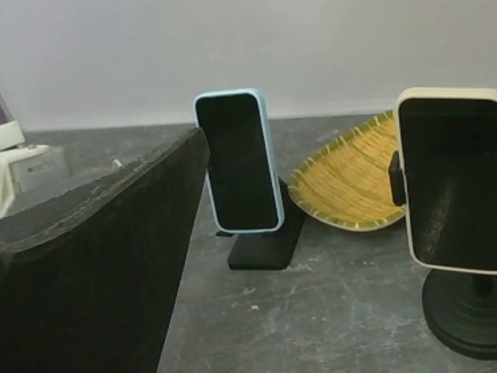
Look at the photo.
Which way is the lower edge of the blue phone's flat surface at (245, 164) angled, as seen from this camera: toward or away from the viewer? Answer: away from the viewer
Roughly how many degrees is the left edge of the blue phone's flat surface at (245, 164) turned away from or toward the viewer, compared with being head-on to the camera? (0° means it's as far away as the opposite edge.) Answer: away from the viewer by 26 degrees
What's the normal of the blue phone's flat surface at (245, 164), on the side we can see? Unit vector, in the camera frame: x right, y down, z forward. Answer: x=-0.39, y=0.41, z=-0.82
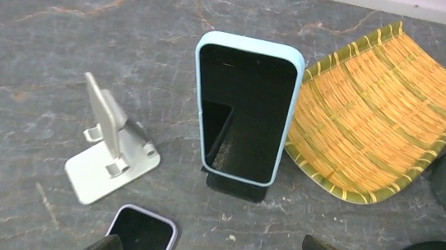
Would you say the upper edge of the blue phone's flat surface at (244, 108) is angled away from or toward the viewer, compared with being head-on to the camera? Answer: toward the viewer
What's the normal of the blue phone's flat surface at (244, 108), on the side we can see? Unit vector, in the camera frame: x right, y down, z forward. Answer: x=-0.34, y=0.69, z=-0.64
